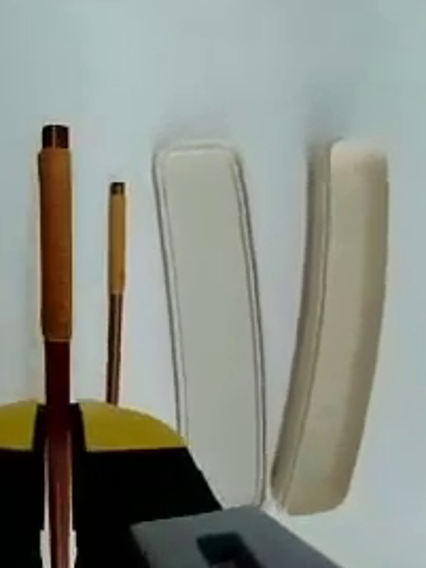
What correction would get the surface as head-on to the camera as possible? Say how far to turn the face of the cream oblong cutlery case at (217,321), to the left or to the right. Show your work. Normal (right, down, forward): [0.33, 0.00, -0.94]
Result: turn it 20° to the left
